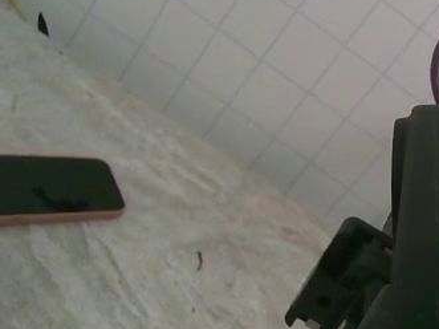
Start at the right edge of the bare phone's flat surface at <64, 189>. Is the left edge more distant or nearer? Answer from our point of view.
Nearer

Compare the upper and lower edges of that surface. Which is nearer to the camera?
The lower edge

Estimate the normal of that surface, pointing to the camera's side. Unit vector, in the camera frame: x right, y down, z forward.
[0.47, -0.67, -0.58]

